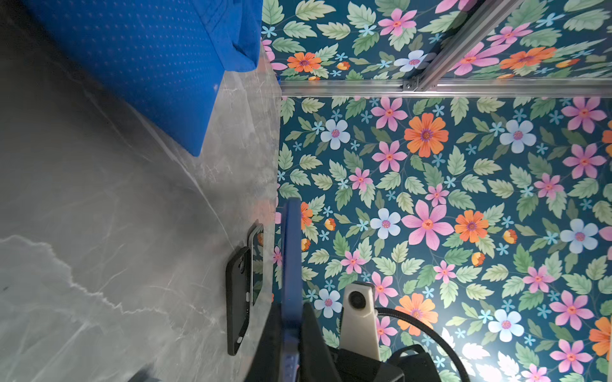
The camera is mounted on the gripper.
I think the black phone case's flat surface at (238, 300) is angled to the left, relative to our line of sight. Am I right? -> no
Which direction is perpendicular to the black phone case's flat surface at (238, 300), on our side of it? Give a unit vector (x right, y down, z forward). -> [1.00, 0.07, -0.06]
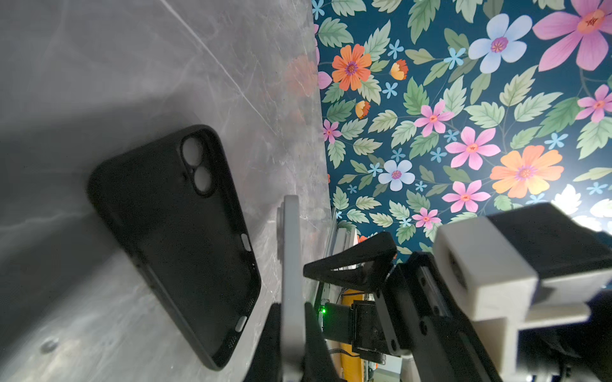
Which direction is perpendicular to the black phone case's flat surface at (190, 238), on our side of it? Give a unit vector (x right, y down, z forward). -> [0.96, 0.01, -0.28]
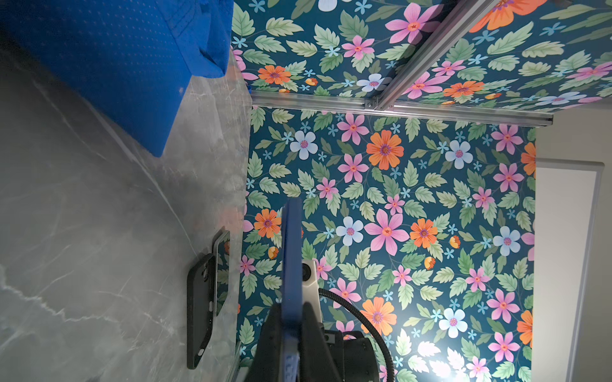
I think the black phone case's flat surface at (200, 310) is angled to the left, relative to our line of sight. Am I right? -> no
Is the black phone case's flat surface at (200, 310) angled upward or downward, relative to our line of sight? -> downward
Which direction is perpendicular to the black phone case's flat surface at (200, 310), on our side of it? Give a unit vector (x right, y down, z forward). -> [0.99, 0.10, 0.07]
